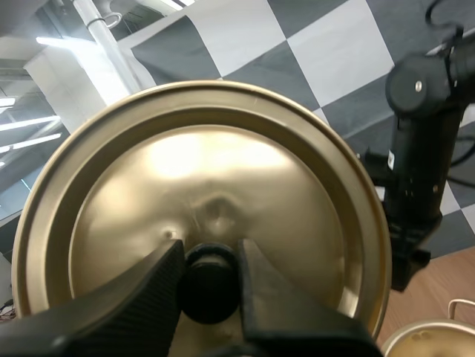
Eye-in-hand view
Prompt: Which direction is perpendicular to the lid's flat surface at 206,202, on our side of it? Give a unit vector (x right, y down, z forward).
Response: x=0.05, y=-0.06, z=-1.00

